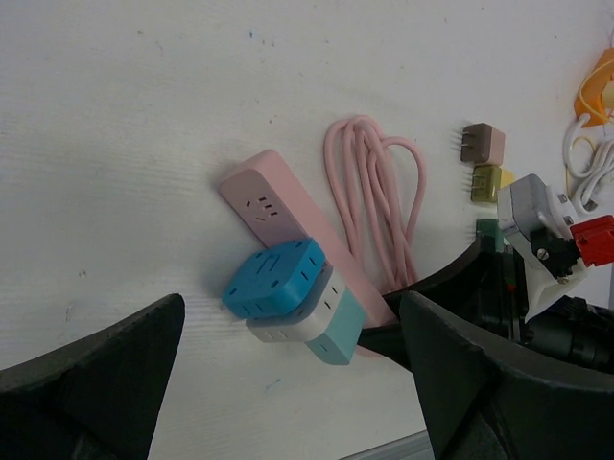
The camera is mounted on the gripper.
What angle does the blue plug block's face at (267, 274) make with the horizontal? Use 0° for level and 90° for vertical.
89°
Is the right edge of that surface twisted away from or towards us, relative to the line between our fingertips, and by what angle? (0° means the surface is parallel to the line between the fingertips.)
Towards by 33°
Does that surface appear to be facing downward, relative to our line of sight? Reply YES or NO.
NO
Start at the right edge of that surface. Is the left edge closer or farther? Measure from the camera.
Farther
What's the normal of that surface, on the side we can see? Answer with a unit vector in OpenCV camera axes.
(-0.55, -0.73, -0.40)
